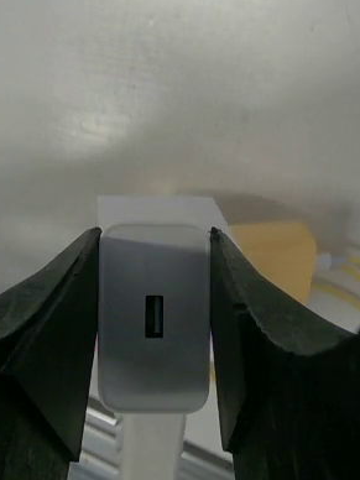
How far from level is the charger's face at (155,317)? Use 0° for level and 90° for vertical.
29 deg

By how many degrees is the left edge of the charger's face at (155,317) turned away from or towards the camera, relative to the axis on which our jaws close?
towards the camera by 3 deg

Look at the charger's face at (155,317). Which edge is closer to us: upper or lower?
the upper edge

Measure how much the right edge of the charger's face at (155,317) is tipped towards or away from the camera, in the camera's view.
away from the camera by 1 deg

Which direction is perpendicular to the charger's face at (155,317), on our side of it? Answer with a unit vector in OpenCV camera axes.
(0.06, 0.15, -0.99)

